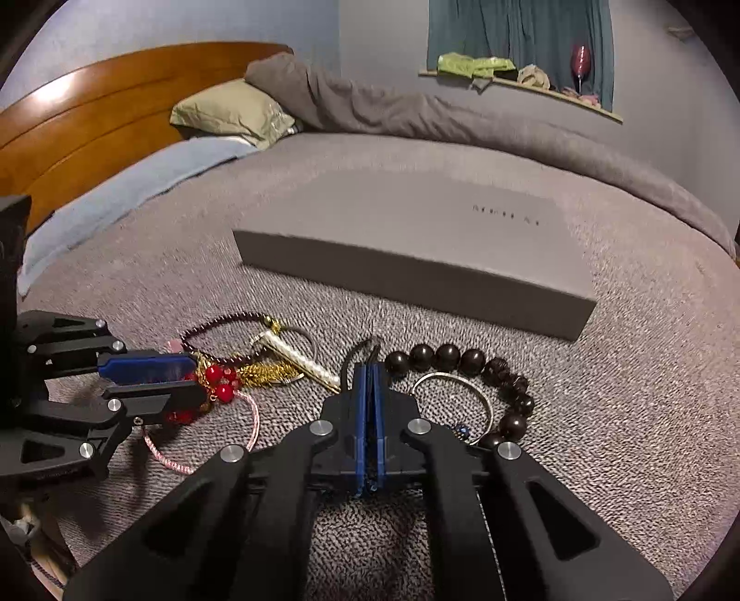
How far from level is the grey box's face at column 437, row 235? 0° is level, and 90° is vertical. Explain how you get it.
Normal (right, down, forward): [-0.05, -0.75, -0.66]
Up: [-0.03, -0.76, -0.65]
Result: 1 degree
